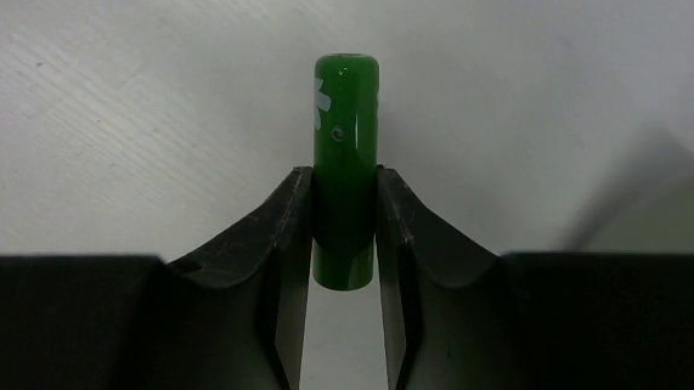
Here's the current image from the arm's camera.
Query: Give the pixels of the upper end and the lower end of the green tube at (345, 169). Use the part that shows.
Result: (350, 54) and (340, 289)
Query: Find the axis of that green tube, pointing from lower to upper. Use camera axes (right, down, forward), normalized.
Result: x=0.04, y=-0.95, z=-0.31
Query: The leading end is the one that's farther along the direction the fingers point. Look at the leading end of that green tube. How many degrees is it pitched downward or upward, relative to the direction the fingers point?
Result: Up by 49°.
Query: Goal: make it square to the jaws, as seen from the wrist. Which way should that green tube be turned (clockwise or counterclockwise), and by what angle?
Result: Turn it CCW by 4°.
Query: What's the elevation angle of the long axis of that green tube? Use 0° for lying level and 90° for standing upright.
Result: 1°.
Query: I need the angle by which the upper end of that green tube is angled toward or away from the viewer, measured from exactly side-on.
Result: Toward by 16°.
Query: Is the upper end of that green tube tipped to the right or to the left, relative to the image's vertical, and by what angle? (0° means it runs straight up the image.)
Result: Right by 2°.
